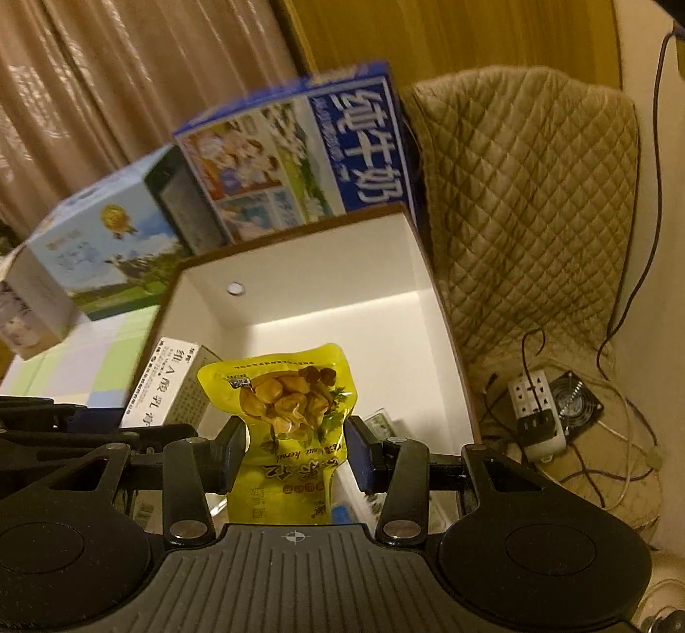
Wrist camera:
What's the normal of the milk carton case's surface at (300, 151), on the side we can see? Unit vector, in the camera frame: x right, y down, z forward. x=-0.15, y=0.74, z=-0.65
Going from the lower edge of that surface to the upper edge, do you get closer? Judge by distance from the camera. yes
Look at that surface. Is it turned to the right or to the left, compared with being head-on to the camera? left
